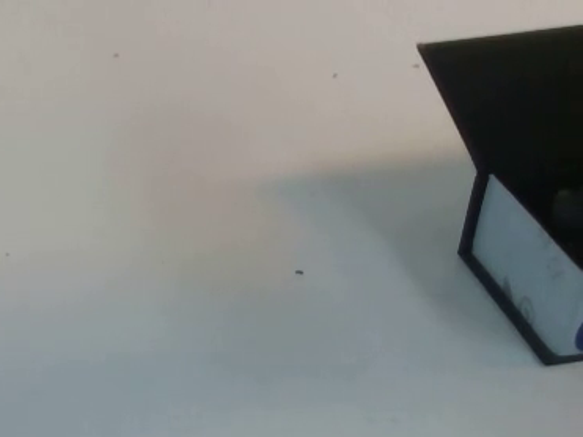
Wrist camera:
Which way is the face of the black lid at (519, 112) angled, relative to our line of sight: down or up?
up
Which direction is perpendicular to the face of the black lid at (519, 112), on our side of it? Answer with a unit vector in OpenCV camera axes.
[0.06, -0.76, -0.65]
